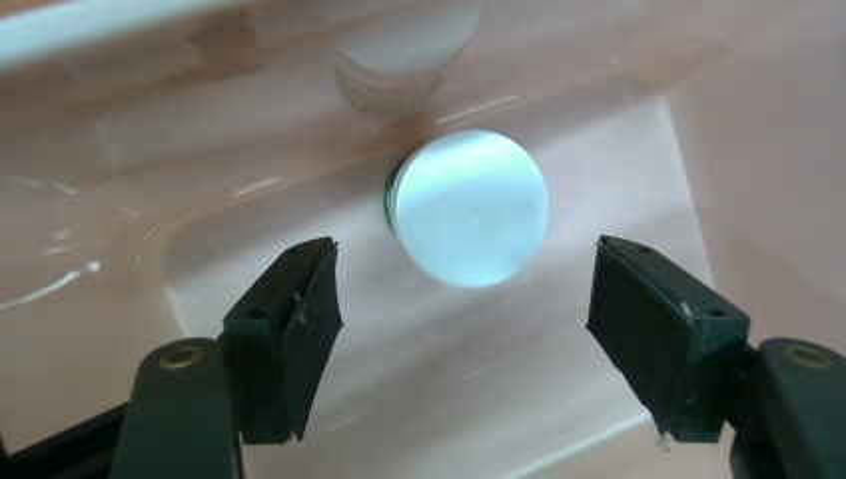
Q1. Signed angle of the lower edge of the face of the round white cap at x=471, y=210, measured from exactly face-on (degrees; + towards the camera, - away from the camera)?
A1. -2

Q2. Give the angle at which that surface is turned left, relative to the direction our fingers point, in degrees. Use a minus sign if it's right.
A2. -8

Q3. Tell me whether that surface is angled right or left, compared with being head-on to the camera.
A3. right

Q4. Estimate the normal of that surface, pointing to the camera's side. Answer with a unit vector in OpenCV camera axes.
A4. (0.13, 0.09, -0.99)

